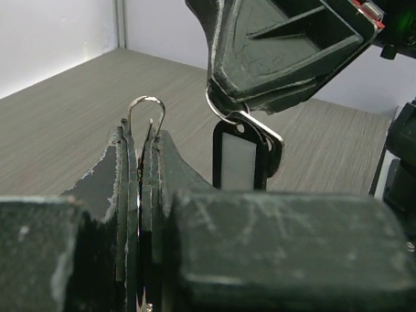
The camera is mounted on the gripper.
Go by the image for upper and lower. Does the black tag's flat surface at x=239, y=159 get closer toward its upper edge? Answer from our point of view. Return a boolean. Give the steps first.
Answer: Normal (right, down, forward): (-0.56, 0.36, -0.75)
Result: true
